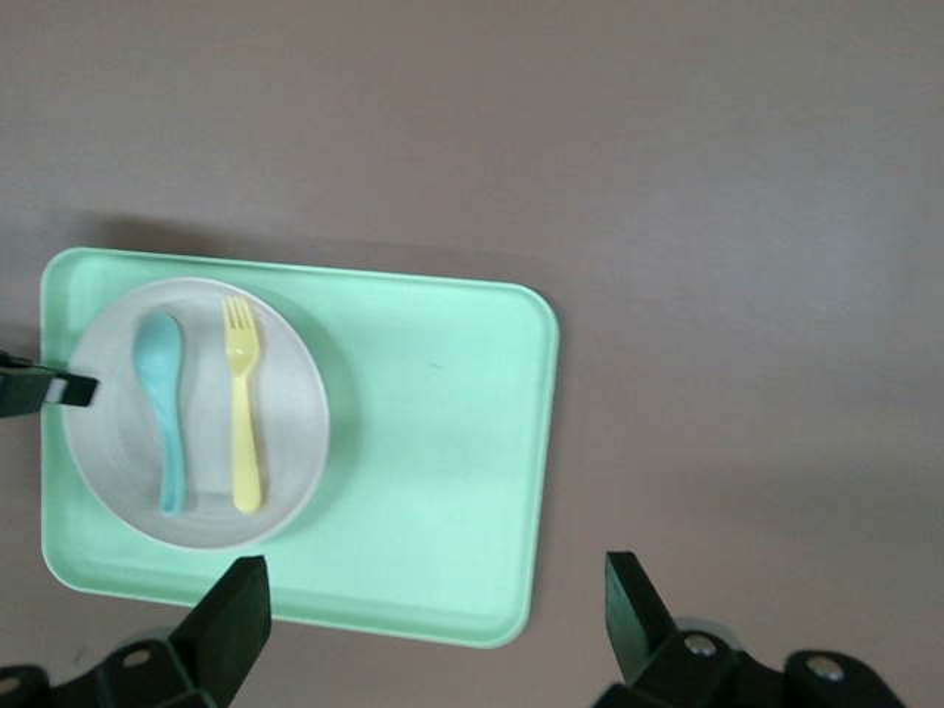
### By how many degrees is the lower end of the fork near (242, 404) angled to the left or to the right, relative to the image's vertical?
2 degrees right

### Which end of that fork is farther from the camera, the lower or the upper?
Lower

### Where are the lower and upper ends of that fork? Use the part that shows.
(245, 514) and (239, 297)

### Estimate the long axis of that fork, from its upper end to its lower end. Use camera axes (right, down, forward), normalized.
x=-0.02, y=0.99, z=0.11

